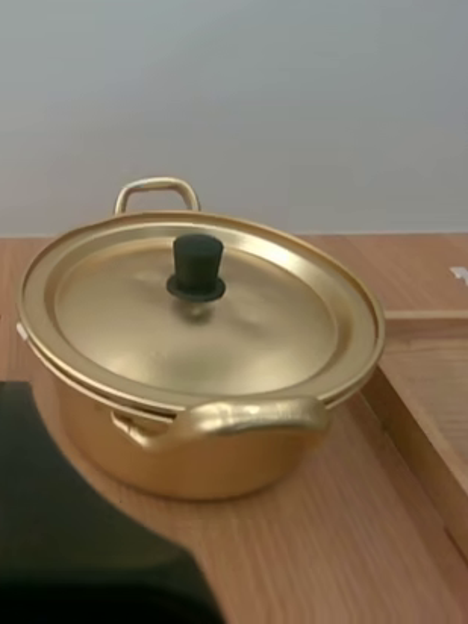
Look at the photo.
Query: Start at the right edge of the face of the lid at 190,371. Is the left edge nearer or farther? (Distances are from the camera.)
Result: nearer
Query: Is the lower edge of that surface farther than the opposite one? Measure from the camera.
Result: no
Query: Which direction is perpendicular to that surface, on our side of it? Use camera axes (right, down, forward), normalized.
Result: [0.14, -0.82, -0.55]
